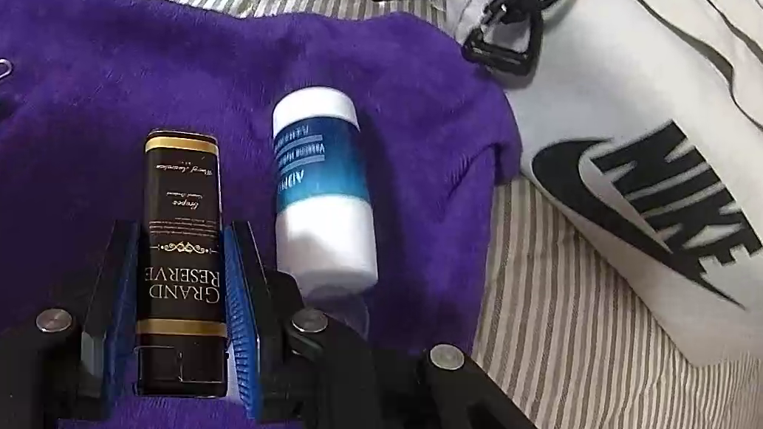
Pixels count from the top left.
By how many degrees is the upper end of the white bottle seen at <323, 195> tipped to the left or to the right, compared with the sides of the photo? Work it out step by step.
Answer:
Ends: upper <310, 88>; lower <330, 302>
Result: 5 deg to the left
